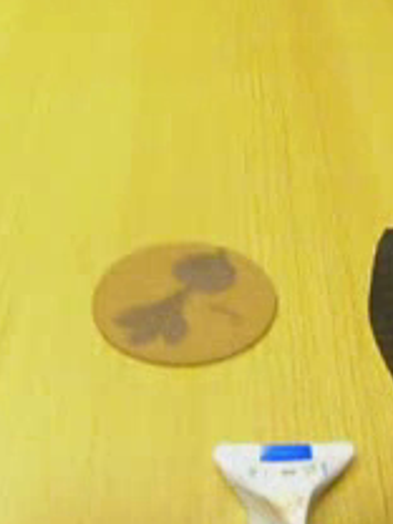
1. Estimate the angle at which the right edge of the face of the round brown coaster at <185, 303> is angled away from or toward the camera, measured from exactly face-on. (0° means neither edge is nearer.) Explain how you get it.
Normal (right, down, forward): [-0.04, -0.63, -0.77]
Result: toward by 3°
